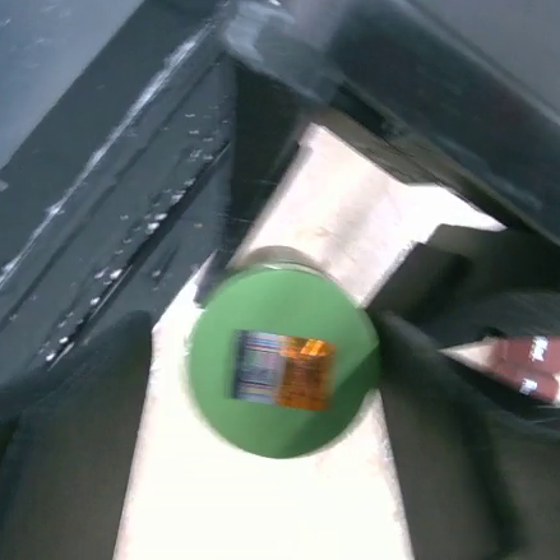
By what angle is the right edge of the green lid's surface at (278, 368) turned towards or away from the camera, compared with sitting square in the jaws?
Away by 1 degree

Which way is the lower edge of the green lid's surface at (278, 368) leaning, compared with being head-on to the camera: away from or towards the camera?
Away

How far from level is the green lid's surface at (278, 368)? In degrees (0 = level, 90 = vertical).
8 degrees

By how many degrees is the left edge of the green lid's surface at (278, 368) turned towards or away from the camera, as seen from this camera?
Towards by 2 degrees

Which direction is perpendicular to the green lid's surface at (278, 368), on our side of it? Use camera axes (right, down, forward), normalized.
[0.04, 0.11, -0.99]

